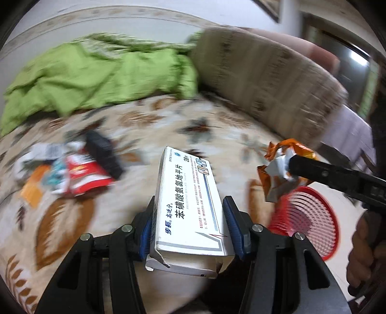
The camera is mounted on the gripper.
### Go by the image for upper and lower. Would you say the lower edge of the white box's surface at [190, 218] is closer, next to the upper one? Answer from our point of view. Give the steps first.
Normal (right, down, forward): x=0.37, y=-0.76, z=-0.53
Result: Yes.

